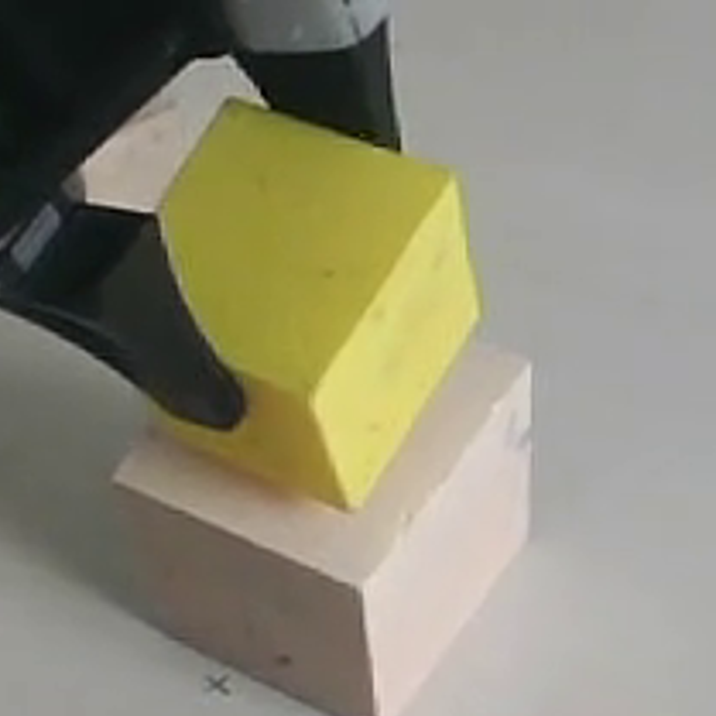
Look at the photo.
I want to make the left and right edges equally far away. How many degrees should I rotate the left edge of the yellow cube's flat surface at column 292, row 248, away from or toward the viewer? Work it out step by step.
Normal (right, down, forward): [-0.20, -0.38, -0.90]
Result: turn it toward the viewer by 15 degrees

